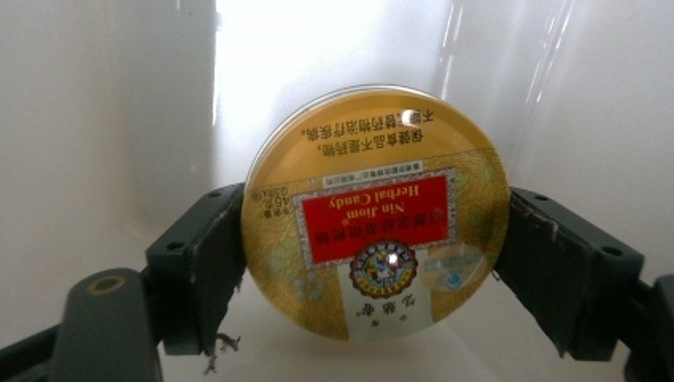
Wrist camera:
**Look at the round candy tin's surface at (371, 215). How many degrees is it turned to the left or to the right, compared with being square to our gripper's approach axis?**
4 degrees to the right

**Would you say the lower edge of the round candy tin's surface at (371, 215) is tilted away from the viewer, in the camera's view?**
yep

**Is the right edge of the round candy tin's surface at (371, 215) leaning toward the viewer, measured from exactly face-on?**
nope

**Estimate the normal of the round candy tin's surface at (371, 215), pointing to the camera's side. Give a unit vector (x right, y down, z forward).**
x=0.07, y=0.29, z=-0.96

